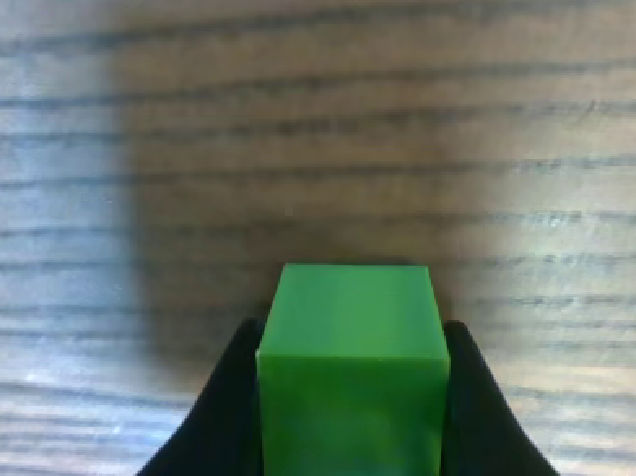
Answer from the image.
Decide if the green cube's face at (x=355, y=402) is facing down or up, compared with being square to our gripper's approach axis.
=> Up.
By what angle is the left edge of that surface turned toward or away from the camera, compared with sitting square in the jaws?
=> 0°.
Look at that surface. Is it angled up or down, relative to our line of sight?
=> Down.
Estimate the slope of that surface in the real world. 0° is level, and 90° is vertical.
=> 3°.
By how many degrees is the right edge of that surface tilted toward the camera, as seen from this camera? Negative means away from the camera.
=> 1
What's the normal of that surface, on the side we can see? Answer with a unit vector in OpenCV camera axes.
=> [-0.07, 0.35, -0.93]
